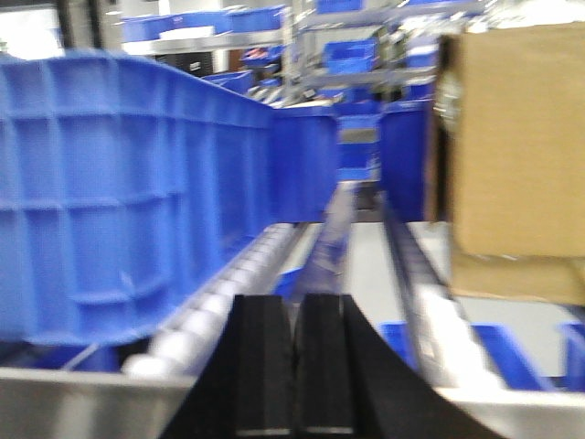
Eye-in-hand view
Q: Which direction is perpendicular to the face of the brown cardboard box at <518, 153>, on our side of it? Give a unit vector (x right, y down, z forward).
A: [-0.28, 0.13, -0.95]
